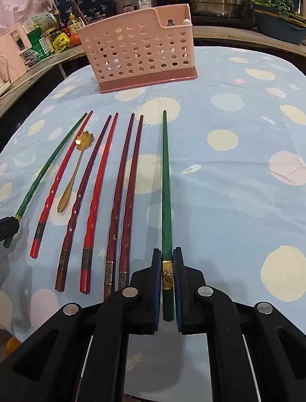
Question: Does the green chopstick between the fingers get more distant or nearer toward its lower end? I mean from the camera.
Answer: nearer

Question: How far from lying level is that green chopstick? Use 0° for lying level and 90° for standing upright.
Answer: 9 deg

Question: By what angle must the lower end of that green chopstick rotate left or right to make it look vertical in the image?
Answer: turn it left by 1 deg

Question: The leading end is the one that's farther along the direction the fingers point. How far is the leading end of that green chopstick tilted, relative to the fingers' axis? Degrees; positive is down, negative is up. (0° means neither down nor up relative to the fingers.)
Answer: -38

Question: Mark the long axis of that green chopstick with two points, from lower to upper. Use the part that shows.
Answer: (168, 321) and (164, 110)

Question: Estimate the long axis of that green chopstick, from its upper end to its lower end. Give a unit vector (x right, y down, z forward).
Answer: x=-0.03, y=0.77, z=-0.63

